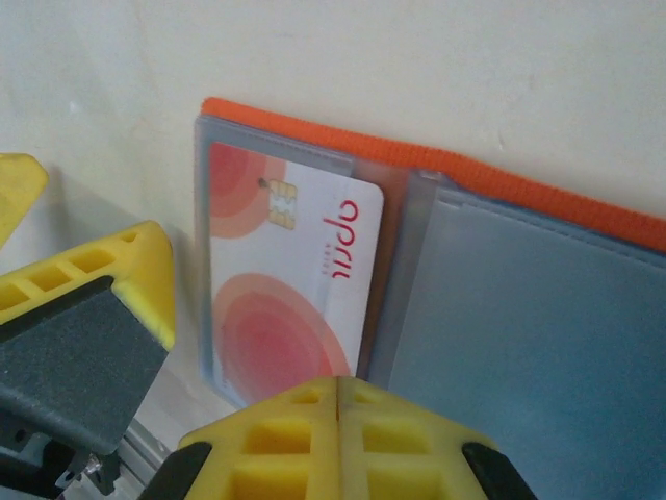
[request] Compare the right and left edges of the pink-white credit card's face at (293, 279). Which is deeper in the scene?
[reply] left
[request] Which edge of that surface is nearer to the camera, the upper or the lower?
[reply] upper
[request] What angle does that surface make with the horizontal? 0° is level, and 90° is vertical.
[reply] 2°
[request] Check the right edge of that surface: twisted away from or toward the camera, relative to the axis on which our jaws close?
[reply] toward
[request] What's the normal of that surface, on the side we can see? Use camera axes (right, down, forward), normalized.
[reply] (-0.59, 0.29, -0.75)
